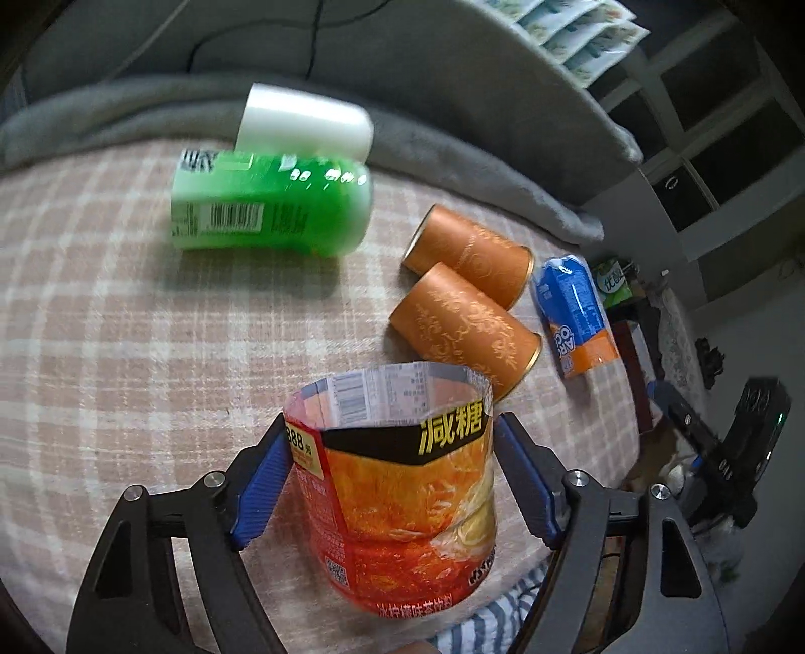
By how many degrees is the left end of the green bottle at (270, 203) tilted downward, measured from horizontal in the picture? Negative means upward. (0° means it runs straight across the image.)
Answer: -5
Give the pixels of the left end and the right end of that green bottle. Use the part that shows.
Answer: (170, 198) and (369, 216)
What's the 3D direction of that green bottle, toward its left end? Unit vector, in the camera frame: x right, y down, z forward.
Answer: x=-0.87, y=-0.03, z=-0.49
